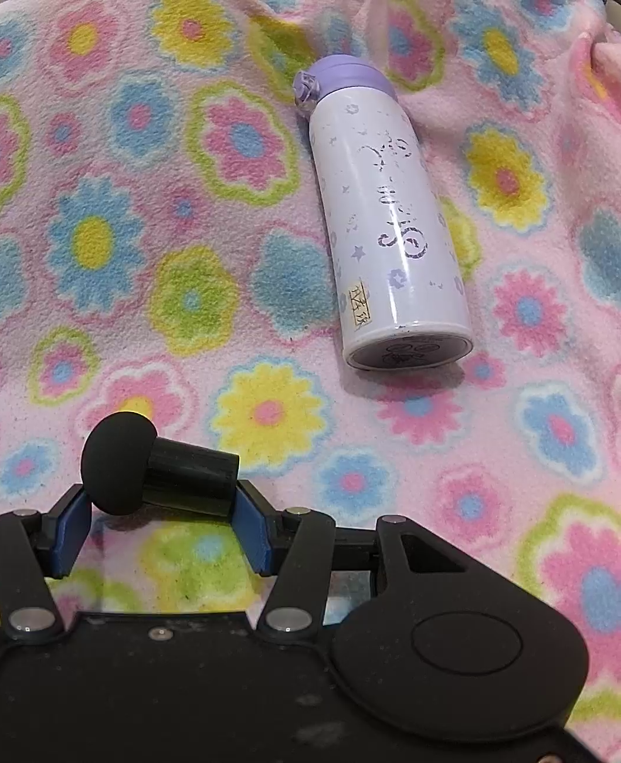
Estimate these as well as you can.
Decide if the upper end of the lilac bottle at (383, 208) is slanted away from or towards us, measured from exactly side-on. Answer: away from us
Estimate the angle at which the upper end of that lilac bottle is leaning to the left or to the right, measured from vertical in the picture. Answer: to the left by 14°
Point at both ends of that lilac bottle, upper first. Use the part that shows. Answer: (333, 55) and (410, 369)
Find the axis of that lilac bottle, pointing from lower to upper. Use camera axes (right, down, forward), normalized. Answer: x=-0.03, y=-0.97, z=0.25
